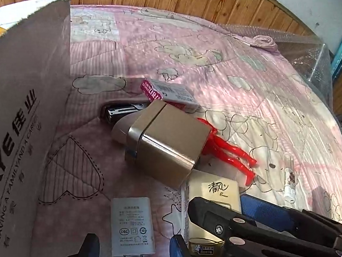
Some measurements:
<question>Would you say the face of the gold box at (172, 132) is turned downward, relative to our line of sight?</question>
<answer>no</answer>
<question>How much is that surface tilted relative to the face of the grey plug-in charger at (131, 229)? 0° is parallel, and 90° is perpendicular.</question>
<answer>4 deg</answer>
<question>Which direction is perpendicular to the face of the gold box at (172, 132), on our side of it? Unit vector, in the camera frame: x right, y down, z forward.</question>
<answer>[0.25, -0.60, -0.76]</answer>
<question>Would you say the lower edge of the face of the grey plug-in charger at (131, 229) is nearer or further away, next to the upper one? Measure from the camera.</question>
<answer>nearer</answer>
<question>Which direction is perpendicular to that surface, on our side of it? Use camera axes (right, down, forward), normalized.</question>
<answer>[0.24, -0.66, -0.71]</answer>
